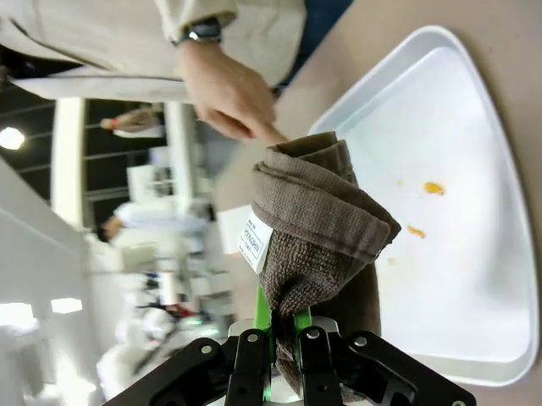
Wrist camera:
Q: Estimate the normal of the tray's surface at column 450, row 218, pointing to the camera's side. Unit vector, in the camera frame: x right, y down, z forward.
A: x=-0.91, y=0.12, z=-0.40
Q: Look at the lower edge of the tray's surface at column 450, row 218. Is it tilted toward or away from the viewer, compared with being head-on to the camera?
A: Away.
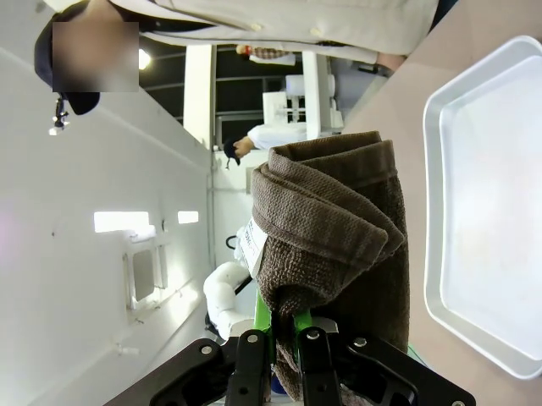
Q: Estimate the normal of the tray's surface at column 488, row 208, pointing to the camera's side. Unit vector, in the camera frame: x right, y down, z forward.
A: x=-1.00, y=0.02, z=0.00
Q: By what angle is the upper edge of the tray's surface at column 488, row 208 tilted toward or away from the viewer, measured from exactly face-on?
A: 2° toward.
